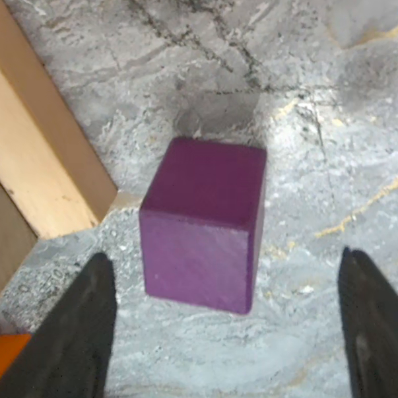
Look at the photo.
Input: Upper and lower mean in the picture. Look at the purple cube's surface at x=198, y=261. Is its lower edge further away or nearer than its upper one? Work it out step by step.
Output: Normal (right, down, forward): x=-0.25, y=0.63, z=-0.73
Result: further away
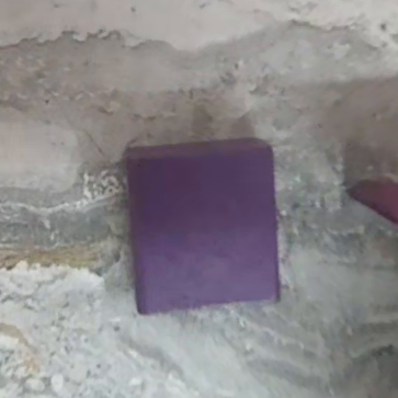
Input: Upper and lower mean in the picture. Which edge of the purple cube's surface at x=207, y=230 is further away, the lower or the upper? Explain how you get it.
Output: Normal (right, down, forward): x=0.12, y=0.21, z=-0.97
Result: lower
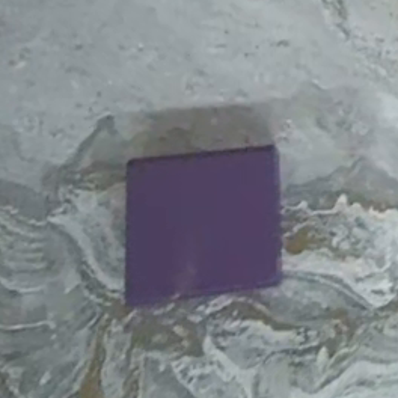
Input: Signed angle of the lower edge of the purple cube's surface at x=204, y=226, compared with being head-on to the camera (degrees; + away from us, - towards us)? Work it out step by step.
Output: Normal (right, down, forward): x=-0.13, y=-0.02, z=-0.99
Result: 0
